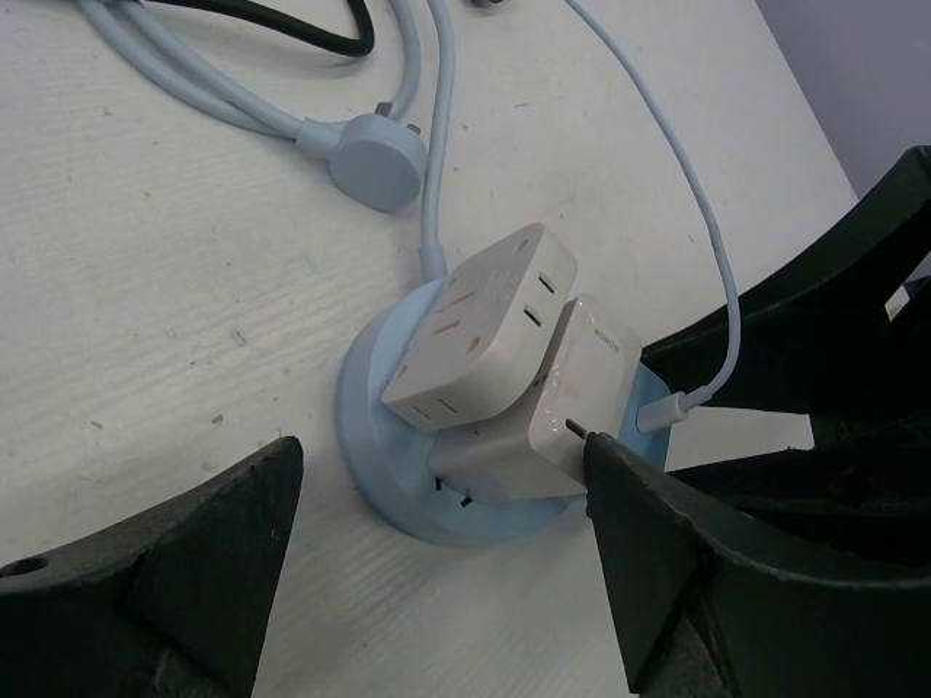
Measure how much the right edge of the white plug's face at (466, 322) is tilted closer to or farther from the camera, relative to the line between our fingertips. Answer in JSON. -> {"direction": "closer", "degrees": 44}
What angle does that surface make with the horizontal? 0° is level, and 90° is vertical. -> 83°.
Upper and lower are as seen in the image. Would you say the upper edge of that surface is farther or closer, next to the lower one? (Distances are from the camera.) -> Farther.
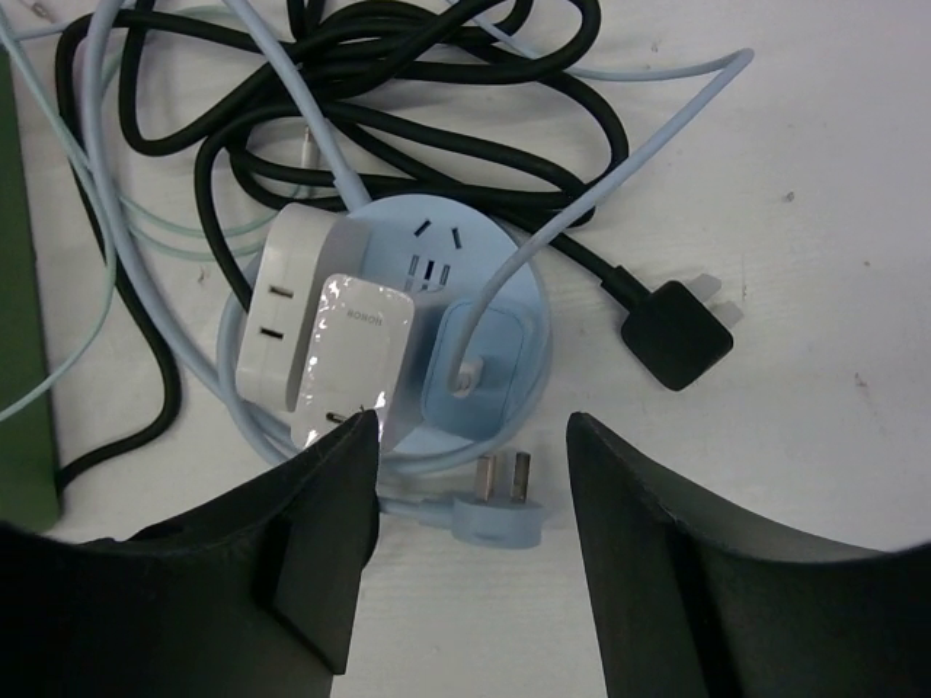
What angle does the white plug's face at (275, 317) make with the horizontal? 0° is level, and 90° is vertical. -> 7°.
